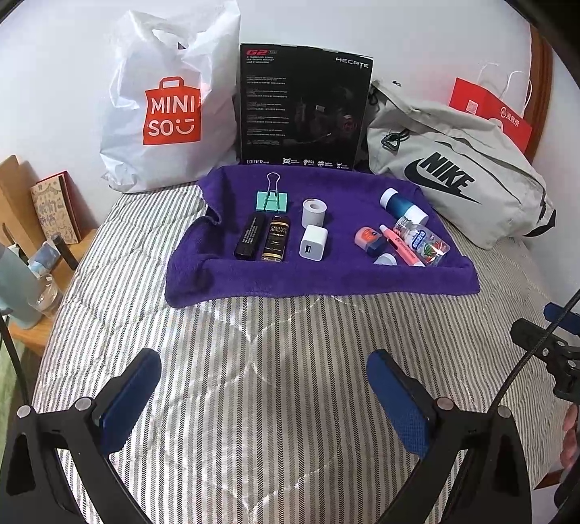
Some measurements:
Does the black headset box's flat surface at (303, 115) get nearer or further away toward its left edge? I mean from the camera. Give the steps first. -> Normal (right, down, forward): x=0.08, y=0.73, z=-0.67
Result: Nearer
